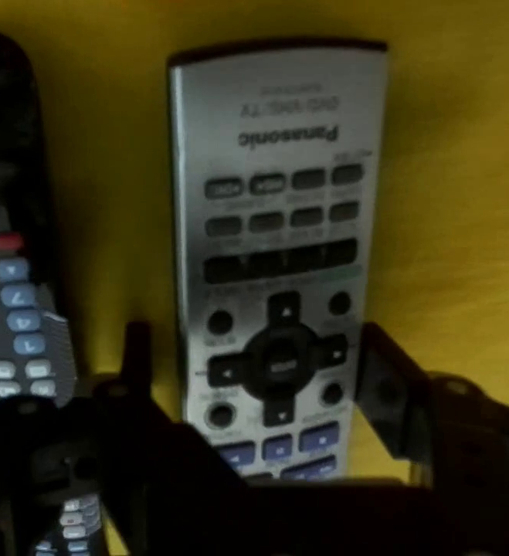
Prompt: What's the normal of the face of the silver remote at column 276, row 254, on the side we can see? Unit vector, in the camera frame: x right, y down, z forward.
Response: [0.33, 0.36, -0.87]

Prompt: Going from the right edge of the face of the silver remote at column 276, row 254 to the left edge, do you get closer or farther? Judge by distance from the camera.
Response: Closer

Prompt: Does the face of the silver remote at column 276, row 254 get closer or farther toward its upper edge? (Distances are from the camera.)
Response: Closer

